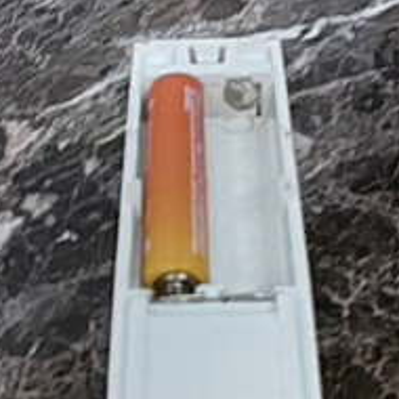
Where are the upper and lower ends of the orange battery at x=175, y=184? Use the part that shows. x=172, y=74 and x=179, y=294
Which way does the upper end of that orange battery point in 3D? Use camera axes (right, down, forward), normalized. (-0.04, -0.78, 0.62)
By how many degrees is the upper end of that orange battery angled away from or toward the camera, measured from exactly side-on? Away by 41 deg
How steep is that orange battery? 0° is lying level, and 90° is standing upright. 5 deg
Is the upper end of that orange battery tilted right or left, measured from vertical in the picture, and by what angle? Left by 2 deg
